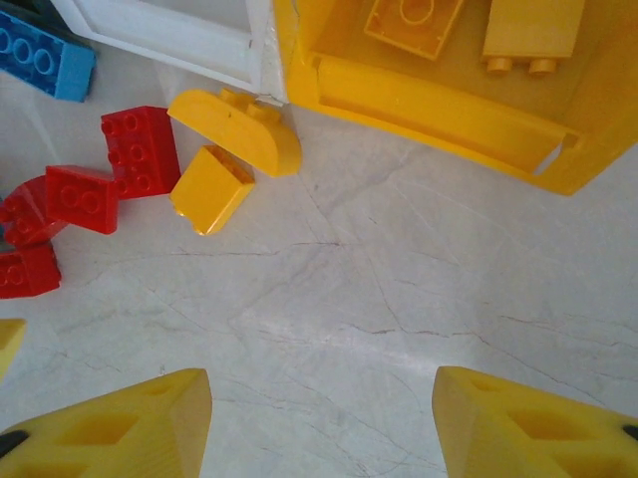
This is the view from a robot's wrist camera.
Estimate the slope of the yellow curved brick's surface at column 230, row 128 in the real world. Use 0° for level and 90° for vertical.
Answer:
2 degrees.
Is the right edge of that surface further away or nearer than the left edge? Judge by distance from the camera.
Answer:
Nearer.
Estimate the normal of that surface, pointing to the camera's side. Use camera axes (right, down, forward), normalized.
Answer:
x=-0.32, y=0.25, z=-0.92
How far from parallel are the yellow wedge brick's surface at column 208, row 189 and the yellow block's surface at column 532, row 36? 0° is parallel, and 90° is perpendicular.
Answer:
3 degrees.
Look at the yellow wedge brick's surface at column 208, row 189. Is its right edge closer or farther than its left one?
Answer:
Closer.
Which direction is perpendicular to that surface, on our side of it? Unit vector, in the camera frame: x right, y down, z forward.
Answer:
x=-0.30, y=0.21, z=-0.93
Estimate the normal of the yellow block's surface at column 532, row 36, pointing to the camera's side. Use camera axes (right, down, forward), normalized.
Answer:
x=-0.29, y=0.27, z=-0.92
